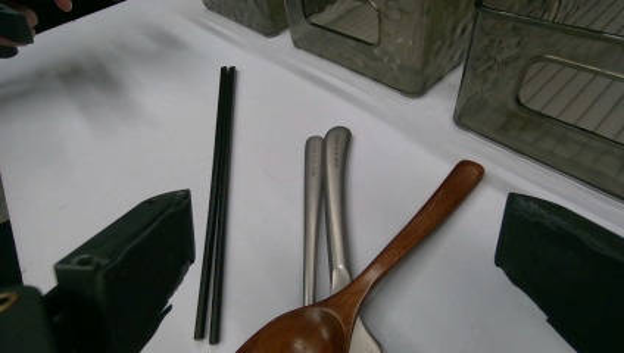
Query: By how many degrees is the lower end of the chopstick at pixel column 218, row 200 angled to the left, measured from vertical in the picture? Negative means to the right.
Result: 4
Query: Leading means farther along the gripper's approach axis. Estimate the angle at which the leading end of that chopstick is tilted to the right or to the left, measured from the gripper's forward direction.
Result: 8 deg left
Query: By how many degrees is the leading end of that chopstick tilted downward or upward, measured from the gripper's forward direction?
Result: 32 deg up
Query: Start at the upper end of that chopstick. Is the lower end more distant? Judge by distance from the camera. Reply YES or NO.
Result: NO
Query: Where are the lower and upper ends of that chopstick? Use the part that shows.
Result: column 207, row 343 and column 229, row 66
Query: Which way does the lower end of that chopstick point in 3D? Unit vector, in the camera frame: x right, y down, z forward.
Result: [0.12, 0.75, -0.64]
